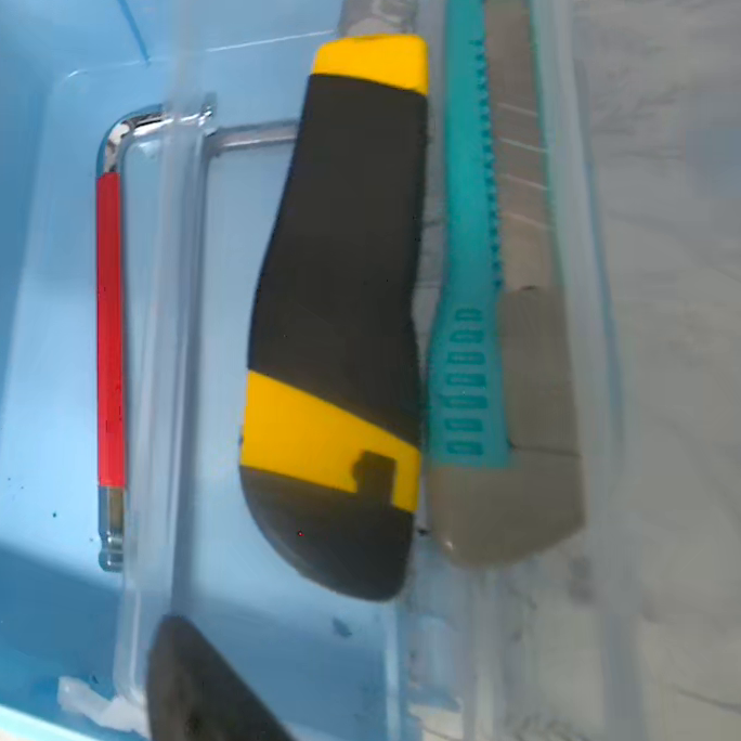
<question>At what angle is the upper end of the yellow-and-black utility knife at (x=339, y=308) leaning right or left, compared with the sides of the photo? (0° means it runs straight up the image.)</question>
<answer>7 deg right</answer>
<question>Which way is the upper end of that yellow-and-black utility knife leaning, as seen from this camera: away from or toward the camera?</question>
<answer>Away</answer>
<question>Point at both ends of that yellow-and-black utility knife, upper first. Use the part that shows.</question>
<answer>(x=371, y=34) and (x=307, y=584)</answer>
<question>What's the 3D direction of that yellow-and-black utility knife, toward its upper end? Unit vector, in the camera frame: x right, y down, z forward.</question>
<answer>(0.12, -0.95, 0.29)</answer>
